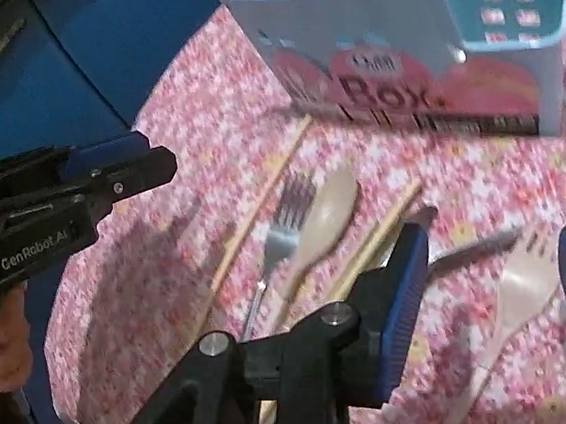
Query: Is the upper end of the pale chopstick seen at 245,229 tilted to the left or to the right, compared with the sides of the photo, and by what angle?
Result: 28 degrees right.
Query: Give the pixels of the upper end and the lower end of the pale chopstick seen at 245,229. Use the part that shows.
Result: 311,118 and 189,343
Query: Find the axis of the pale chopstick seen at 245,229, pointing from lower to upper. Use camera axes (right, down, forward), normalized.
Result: x=0.50, y=-0.85, z=0.17
